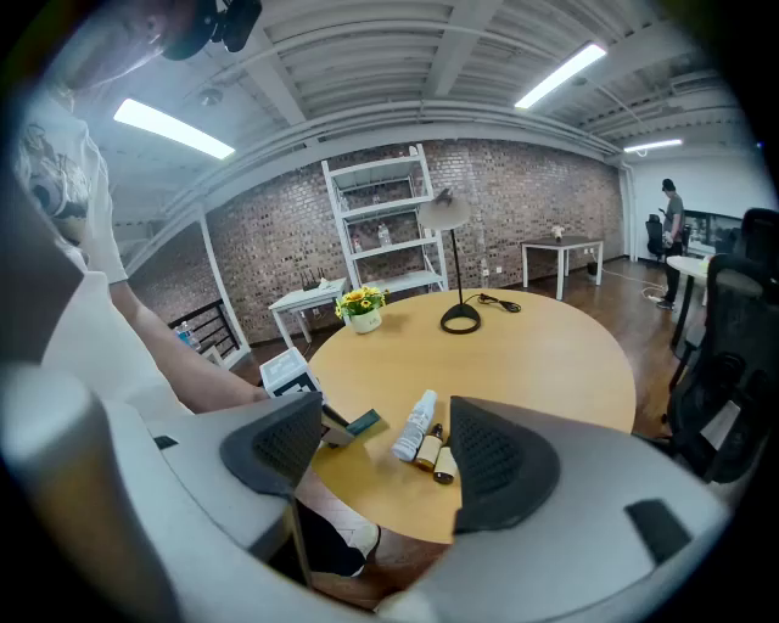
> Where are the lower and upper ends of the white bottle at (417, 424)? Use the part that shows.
(400, 459) and (432, 390)
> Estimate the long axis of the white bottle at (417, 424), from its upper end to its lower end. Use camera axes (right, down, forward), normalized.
(-0.47, 0.40, -0.79)
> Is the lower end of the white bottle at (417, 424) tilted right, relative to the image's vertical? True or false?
False.
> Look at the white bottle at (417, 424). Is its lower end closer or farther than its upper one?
Closer.
